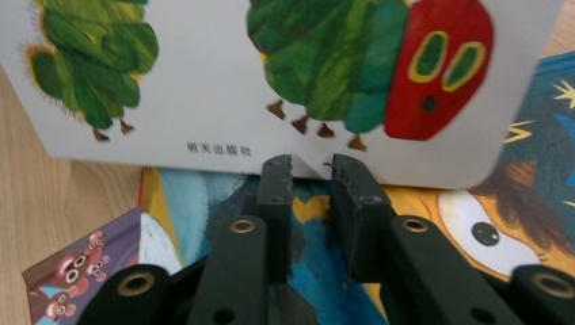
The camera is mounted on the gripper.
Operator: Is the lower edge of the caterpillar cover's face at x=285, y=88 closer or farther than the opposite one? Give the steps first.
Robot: Normal (right, down, forward): [-0.13, 0.47, -0.87]
Result: farther
